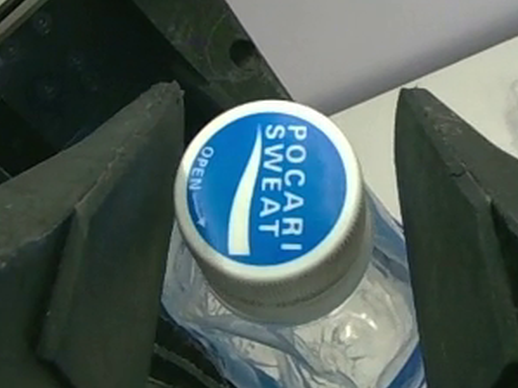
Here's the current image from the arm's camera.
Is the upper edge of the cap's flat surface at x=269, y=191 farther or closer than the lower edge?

Farther

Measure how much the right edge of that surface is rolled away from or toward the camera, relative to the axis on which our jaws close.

5° toward

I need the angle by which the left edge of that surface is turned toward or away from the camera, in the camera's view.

7° away

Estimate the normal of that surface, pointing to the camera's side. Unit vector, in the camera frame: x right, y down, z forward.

x=-0.14, y=-0.26, z=-0.95

